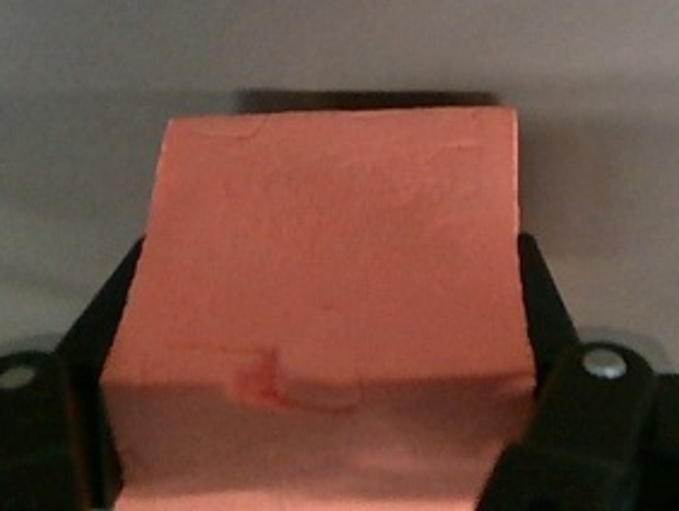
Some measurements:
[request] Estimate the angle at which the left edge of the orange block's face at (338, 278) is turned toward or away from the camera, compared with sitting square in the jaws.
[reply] toward by 1 degree
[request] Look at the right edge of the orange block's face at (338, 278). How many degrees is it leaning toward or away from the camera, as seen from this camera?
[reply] toward by 2 degrees
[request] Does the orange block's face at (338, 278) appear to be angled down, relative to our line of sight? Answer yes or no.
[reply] no
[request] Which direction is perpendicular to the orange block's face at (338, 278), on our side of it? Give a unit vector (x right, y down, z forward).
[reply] [-0.03, -0.62, -0.79]
